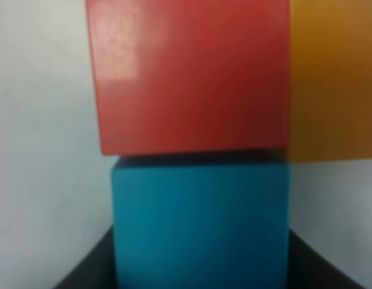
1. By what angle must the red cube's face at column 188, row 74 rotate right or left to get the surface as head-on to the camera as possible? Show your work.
Normal (right, down, forward): x=0.02, y=0.20, z=-0.98
Result: turn it left by 1 degree
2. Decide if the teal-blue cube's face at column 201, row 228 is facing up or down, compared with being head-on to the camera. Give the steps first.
Normal (right, down, forward): x=0.00, y=0.22, z=-0.98
Result: down
